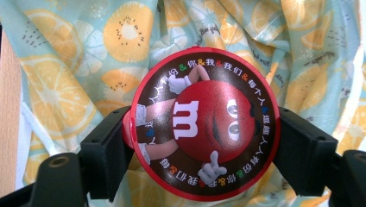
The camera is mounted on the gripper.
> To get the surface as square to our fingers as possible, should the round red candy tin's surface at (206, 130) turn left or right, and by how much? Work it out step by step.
Normal (right, down, forward): [0.06, -0.02, -1.00]
Fingers: [-0.01, -0.31, 0.95]
Result: turn it 3 degrees left
